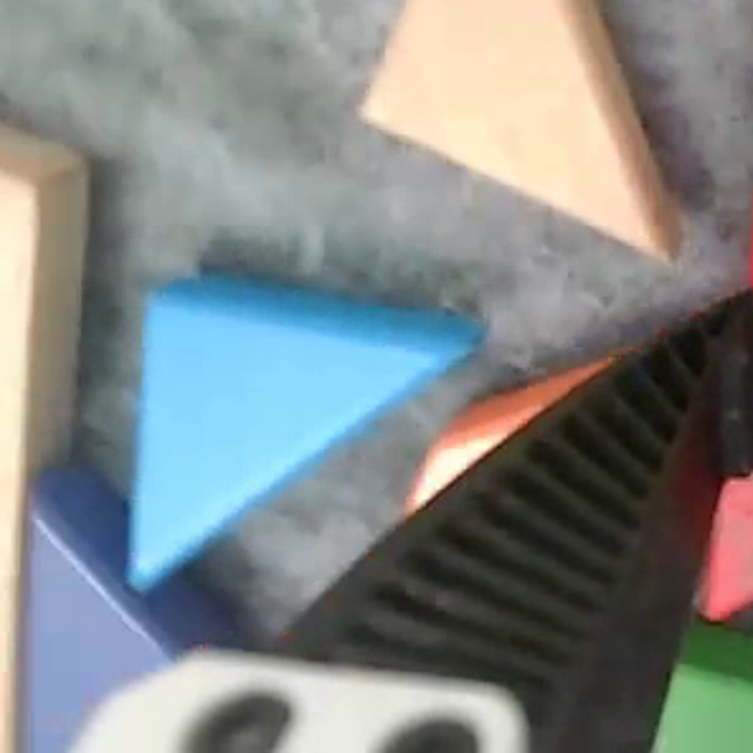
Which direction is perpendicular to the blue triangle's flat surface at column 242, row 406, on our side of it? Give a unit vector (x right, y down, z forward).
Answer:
(-0.33, 0.41, -0.85)
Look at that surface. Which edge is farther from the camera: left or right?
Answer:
The left edge
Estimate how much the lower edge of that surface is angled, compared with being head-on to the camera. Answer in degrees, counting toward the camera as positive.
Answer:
-27
